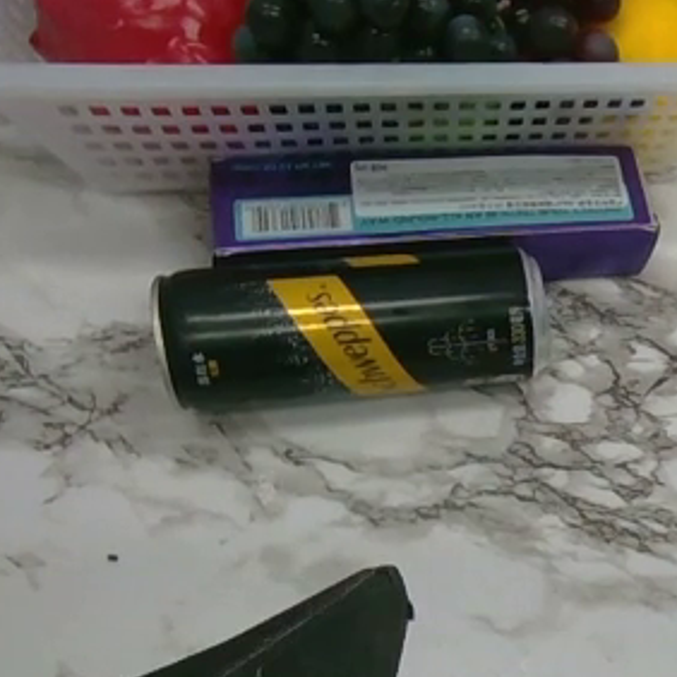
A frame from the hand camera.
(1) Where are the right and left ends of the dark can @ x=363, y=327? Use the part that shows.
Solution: x=546, y=310 and x=158, y=346
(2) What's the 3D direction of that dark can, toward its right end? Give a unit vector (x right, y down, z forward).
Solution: [0.99, -0.12, -0.06]
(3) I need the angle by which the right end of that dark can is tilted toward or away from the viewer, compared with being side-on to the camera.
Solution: 2° toward the viewer
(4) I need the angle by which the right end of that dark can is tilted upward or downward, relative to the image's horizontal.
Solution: 5° upward
